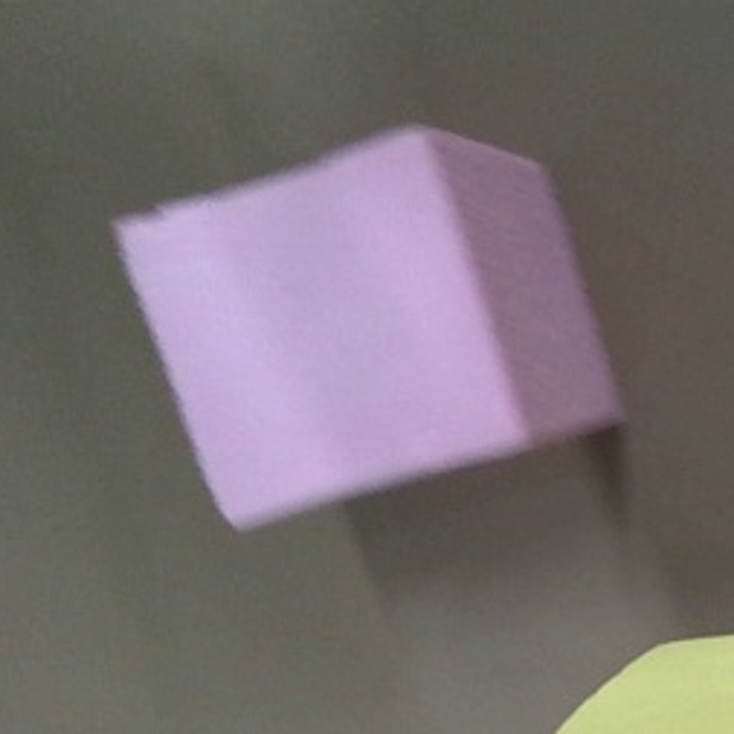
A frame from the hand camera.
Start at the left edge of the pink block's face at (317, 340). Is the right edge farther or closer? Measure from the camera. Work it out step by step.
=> Normal (right, down, forward): x=-0.53, y=0.05, z=-0.85
Result: closer
